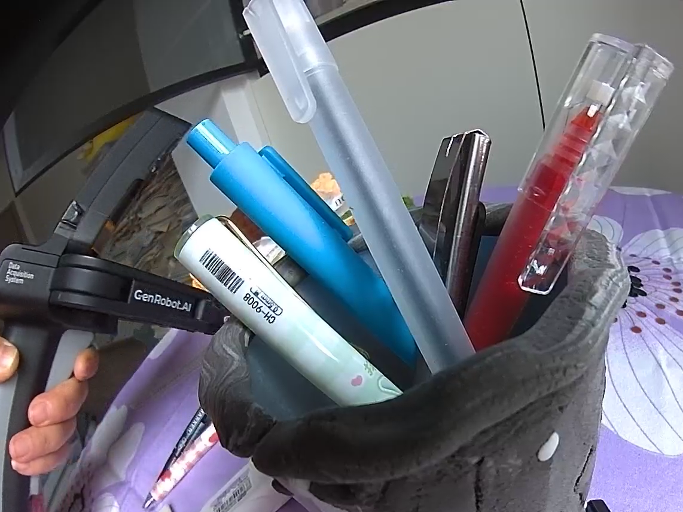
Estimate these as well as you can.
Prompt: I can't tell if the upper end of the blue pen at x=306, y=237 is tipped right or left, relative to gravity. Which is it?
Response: left

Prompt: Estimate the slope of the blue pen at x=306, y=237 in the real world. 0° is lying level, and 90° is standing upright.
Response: 69°

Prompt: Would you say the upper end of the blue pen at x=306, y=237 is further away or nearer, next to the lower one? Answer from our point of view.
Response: nearer

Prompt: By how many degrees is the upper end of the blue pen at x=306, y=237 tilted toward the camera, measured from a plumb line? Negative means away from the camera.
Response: -7

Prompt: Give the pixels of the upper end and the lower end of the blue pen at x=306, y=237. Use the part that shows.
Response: x=196, y=125 and x=420, y=354

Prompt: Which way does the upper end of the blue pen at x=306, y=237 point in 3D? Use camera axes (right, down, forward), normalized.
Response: x=-0.67, y=-0.71, z=-0.22

